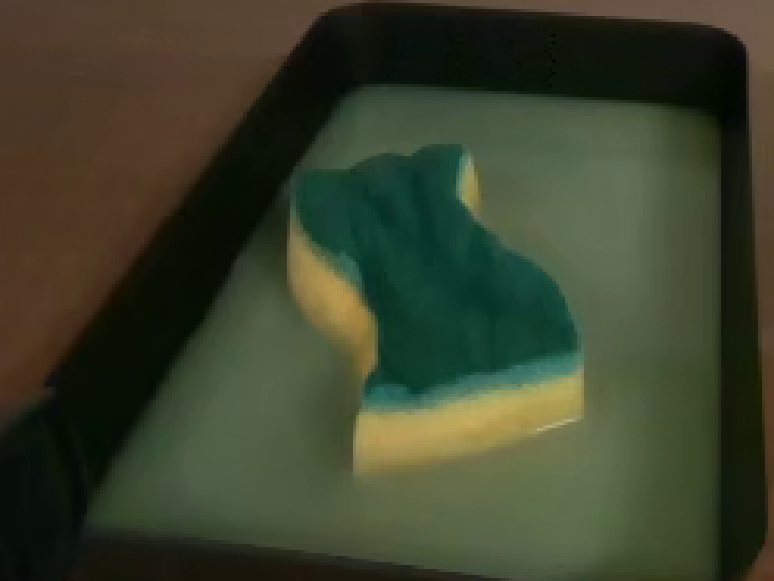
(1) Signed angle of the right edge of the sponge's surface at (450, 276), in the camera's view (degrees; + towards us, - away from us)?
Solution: 5
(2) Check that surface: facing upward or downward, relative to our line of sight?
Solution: Up.
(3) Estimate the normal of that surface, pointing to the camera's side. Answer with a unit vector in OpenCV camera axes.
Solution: (-0.10, -0.73, -0.68)
